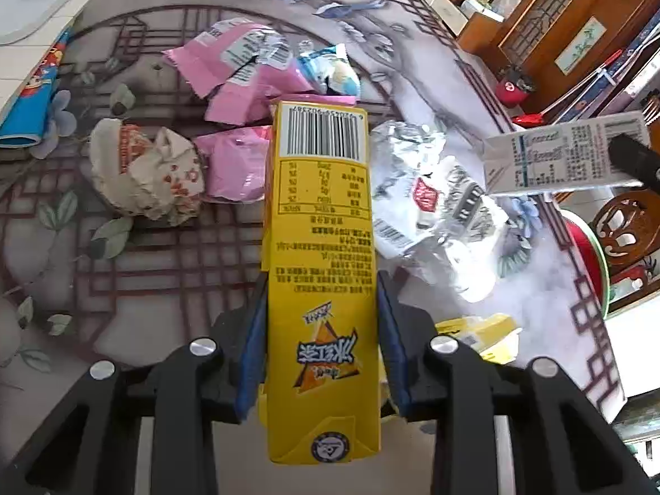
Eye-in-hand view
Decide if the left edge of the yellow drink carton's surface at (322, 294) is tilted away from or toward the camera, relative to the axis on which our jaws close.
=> Toward.
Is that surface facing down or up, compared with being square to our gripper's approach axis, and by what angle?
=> Up by 37°.
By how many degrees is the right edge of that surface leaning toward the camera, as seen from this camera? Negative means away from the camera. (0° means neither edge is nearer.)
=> -10
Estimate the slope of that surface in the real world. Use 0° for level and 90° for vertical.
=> 14°.
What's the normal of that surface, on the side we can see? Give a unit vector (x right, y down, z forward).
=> (0.19, -0.22, -0.95)
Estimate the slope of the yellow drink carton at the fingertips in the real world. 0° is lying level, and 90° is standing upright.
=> 10°.
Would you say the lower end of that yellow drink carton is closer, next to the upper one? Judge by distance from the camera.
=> Yes.
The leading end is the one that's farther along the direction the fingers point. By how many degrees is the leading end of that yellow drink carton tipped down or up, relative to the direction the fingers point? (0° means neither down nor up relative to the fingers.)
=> Up by 53°.
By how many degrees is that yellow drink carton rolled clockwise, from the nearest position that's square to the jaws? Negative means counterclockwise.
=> -2
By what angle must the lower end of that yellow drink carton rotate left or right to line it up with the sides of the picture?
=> Turn it left by 2°.
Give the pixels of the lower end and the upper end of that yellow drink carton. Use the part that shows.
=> (324, 465) and (314, 99)
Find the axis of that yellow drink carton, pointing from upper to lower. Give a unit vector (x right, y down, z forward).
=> (0.04, 0.98, -0.22)
